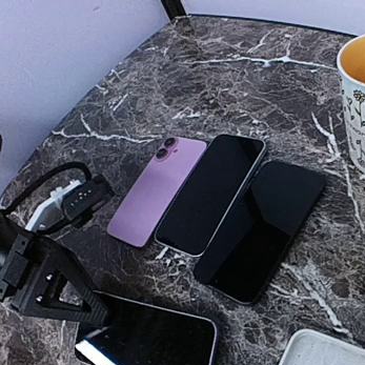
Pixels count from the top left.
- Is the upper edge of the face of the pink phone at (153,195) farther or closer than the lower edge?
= Farther.
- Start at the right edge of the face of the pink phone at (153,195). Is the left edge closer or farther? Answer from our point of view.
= Farther.
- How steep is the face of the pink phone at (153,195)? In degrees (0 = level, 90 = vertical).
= 1 degree.
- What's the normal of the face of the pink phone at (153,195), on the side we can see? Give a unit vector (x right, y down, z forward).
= (-0.44, -0.58, -0.69)
